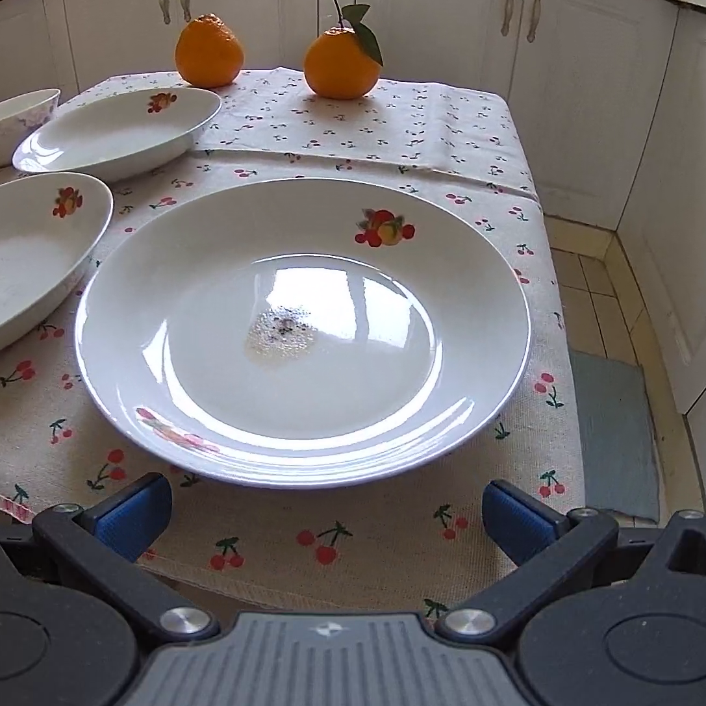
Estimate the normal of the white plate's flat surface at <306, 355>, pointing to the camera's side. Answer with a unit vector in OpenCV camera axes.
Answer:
(0.04, -0.69, -0.73)
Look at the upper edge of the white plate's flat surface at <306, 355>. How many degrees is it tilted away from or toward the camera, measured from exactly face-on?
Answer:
away by 43°
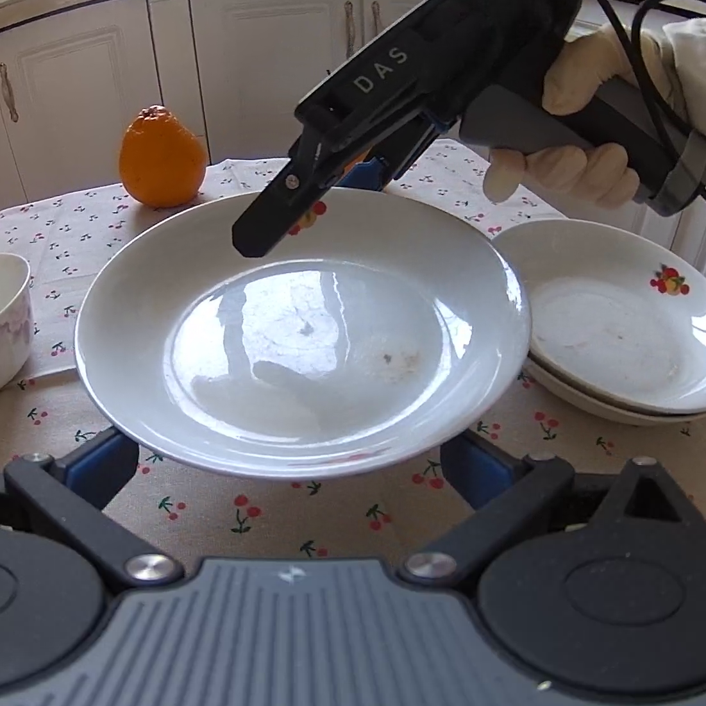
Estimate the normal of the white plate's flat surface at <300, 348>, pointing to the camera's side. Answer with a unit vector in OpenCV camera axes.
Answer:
(0.11, -0.69, -0.72)
